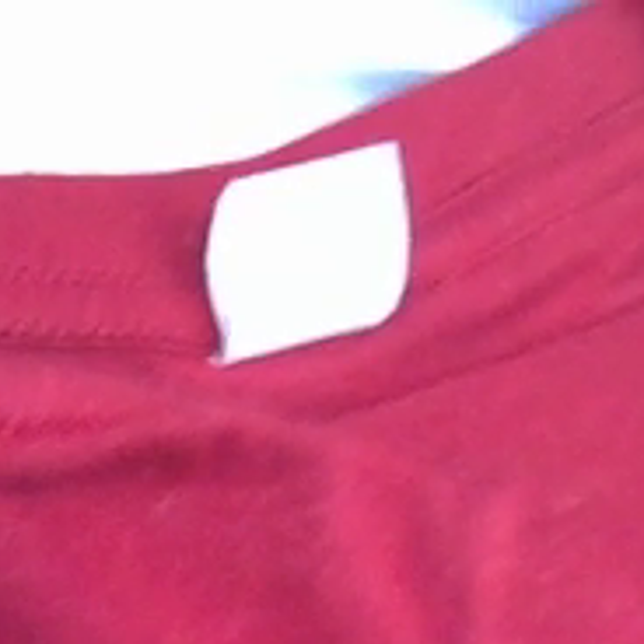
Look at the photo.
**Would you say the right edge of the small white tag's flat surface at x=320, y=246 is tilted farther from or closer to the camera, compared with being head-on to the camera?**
farther

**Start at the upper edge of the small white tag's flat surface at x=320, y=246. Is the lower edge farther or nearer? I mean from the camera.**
nearer

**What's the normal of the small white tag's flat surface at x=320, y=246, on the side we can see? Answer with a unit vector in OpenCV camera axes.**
x=0.51, y=-0.42, z=-0.75

